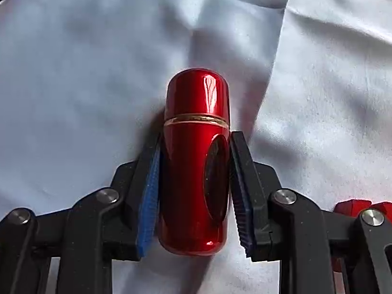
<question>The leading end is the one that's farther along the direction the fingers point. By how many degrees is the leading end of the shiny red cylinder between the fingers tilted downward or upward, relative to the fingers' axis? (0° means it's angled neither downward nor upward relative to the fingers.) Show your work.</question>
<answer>Ends: upper <199, 68>; lower <189, 255>
Axis, lower to upper (right, down, forward): x=0.05, y=-0.99, z=0.13
Fingers: x=-0.01, y=-0.51, z=0.86
Result: up by 51 deg</answer>
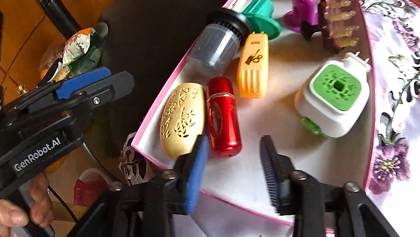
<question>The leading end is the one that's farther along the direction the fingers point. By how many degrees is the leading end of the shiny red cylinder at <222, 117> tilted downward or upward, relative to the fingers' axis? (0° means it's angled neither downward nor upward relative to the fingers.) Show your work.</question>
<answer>Ends: upper <218, 76>; lower <227, 157>
Axis, lower to upper (right, down, forward): x=-0.07, y=-0.92, z=0.39
Fingers: x=0.11, y=-0.39, z=0.91
Result: up by 44 deg</answer>
